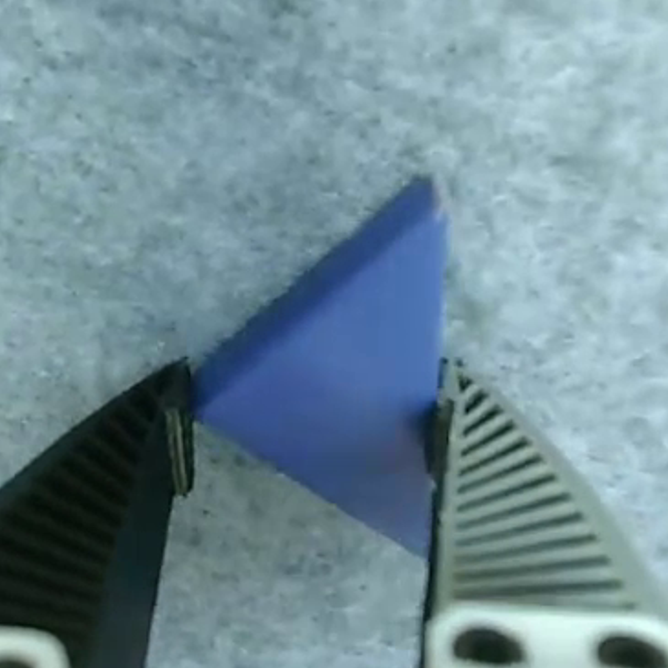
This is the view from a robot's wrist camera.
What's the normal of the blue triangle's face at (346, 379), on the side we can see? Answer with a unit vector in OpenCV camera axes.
x=0.01, y=0.67, z=-0.74
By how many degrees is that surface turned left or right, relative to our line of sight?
2 deg right
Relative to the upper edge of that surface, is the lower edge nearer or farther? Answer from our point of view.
Farther
